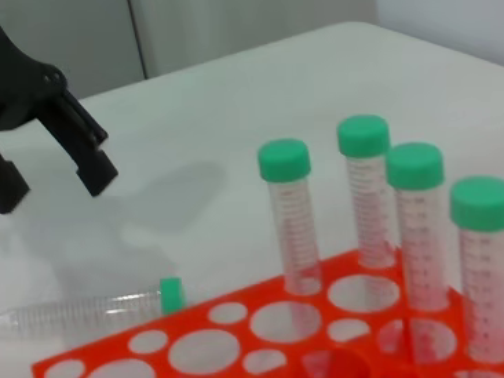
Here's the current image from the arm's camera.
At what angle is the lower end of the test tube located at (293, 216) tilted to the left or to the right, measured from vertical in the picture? 9° to the right.
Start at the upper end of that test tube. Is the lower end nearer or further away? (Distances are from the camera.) Further away.
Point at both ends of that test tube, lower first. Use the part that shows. (306, 295) and (280, 140)
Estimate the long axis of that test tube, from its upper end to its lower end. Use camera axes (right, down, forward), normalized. [0.15, 0.81, 0.57]
